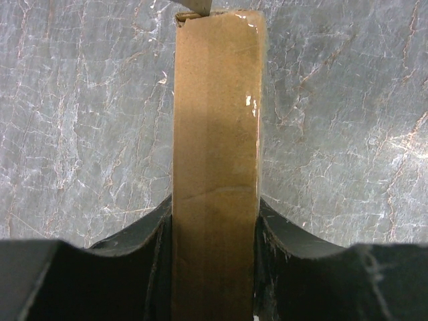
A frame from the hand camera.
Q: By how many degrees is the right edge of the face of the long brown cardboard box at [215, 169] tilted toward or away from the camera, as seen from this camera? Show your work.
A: Normal (right, down, forward): x=-0.10, y=0.05, z=-0.99
Result: 6° toward the camera
